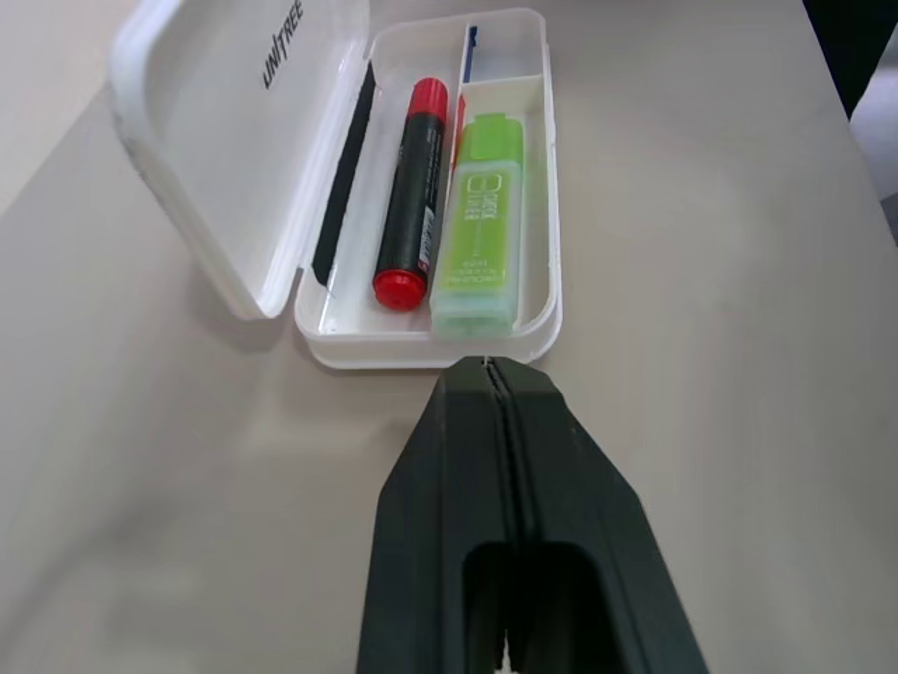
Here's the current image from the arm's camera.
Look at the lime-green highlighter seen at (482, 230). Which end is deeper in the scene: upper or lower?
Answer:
The upper end
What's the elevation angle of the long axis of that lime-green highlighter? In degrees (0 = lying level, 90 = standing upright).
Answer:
5 degrees
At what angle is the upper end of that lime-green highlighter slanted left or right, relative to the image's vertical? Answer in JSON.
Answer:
{"direction": "right", "degrees": 6}
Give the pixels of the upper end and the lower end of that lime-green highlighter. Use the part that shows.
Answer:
(494, 113) and (470, 340)
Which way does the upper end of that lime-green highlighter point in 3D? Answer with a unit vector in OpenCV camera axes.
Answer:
[0.11, -0.78, 0.61]
